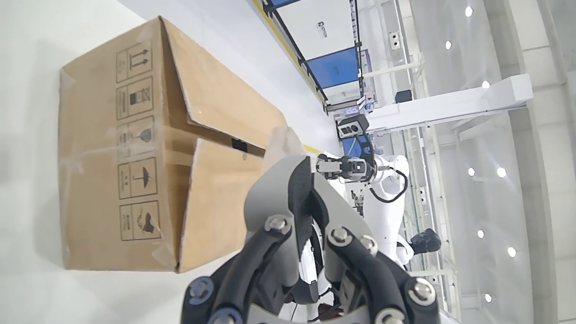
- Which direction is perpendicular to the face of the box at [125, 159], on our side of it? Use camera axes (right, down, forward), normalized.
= [-0.34, -0.10, -0.93]
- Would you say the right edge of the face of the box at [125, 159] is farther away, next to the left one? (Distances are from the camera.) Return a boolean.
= false
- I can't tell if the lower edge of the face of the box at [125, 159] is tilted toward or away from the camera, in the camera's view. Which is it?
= toward
